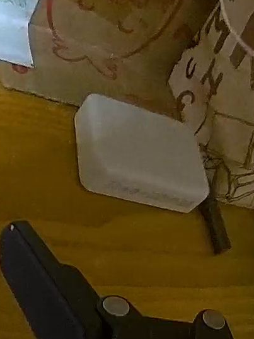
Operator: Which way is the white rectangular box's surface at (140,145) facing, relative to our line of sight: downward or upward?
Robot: Upward.
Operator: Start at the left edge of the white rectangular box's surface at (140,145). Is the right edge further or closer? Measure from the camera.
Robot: Further.
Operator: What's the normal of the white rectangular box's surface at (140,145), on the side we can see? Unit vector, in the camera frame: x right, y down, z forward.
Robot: [0.55, -0.51, -0.67]
